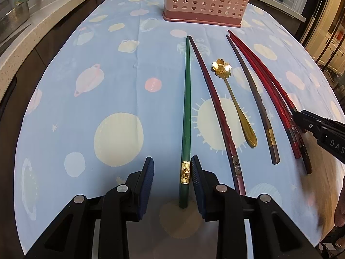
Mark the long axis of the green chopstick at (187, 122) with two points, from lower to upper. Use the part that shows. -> (182, 208) and (187, 36)
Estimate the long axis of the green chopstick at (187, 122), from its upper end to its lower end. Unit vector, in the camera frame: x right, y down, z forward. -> x=-0.07, y=0.90, z=-0.43
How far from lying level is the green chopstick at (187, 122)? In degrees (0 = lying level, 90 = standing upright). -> 0 degrees.
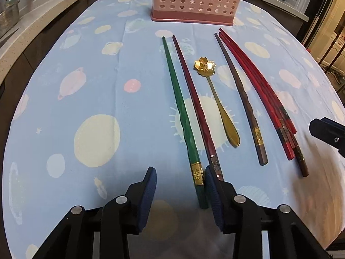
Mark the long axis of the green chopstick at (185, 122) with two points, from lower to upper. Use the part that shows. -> (205, 208) and (163, 36)
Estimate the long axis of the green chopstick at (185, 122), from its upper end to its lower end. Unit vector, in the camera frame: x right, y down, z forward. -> x=0.18, y=0.88, z=-0.45
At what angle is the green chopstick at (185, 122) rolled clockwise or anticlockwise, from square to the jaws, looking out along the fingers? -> Anticlockwise by 15 degrees.
